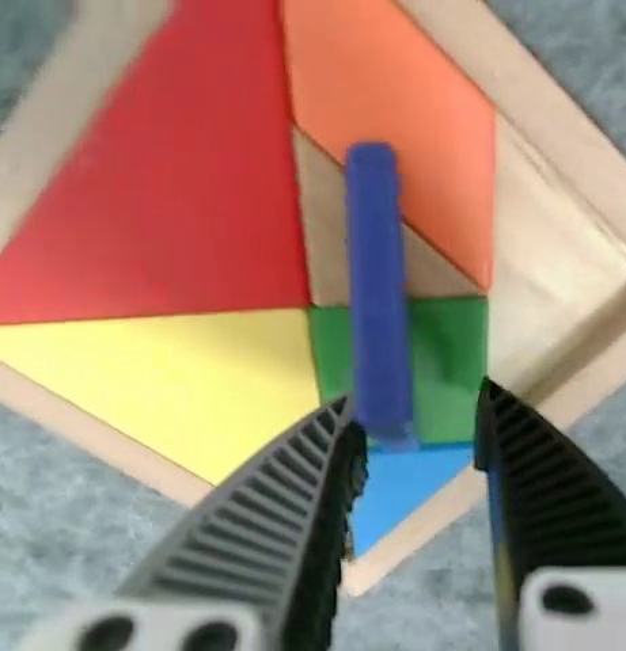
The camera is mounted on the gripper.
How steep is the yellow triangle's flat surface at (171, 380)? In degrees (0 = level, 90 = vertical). 1 degree.
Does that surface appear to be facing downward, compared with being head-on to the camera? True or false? True.
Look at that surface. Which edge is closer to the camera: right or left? Right.
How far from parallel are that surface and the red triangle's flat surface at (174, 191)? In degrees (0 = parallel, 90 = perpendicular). 1 degree.
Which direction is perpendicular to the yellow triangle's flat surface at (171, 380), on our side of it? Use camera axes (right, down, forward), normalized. [-0.12, 0.46, -0.88]
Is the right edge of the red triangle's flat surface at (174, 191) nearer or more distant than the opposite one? Nearer.
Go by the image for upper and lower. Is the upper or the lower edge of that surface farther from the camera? Lower.
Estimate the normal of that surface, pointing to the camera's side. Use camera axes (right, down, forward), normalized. [-0.13, 0.45, -0.88]
